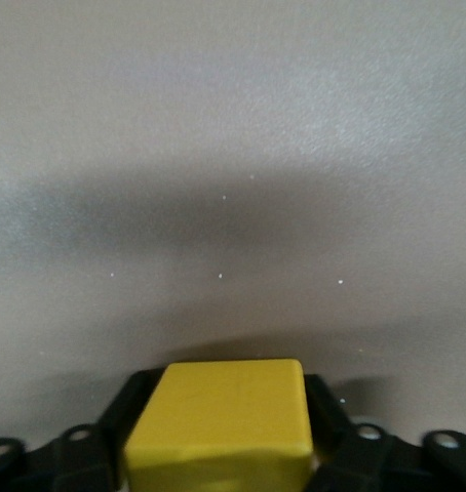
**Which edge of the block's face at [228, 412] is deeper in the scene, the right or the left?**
The left edge

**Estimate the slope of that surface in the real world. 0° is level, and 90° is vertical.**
86 degrees

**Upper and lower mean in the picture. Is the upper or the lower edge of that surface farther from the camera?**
The upper edge

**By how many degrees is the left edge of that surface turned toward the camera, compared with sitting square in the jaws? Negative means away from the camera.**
-3

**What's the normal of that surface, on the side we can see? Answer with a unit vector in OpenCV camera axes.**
[-0.08, -0.97, -0.25]

